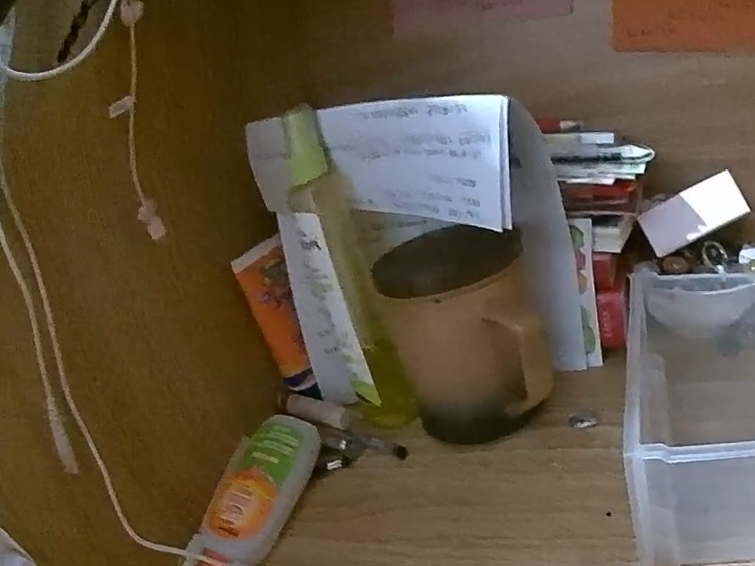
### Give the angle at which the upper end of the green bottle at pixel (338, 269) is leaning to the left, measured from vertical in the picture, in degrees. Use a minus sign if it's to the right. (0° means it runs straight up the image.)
18

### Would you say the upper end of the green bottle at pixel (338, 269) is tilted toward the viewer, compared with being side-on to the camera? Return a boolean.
True

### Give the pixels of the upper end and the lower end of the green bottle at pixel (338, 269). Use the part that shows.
(296, 108) and (399, 427)

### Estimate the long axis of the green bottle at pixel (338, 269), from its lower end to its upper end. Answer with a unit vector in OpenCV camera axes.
[-0.34, -0.90, -0.28]

